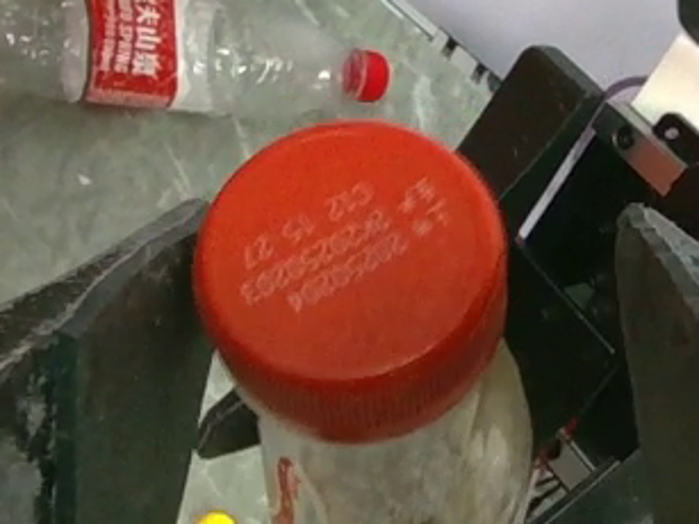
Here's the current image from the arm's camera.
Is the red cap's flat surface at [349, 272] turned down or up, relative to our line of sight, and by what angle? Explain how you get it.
Normal (right, down, forward): x=-0.12, y=-0.38, z=-0.92
Result: 22 degrees up.
